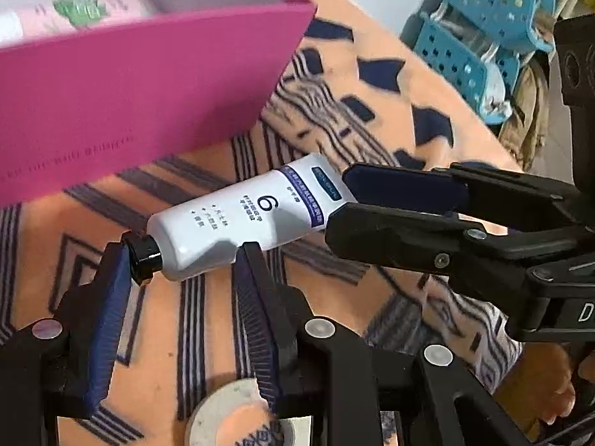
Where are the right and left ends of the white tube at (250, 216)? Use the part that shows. (344, 174) and (155, 254)
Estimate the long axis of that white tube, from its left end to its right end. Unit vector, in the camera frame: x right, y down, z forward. (0.68, -0.33, 0.65)
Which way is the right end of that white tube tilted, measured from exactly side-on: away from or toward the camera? away from the camera
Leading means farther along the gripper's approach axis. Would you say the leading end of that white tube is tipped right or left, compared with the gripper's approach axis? right
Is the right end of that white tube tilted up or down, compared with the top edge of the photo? up
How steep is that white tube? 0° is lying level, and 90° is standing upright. 3°
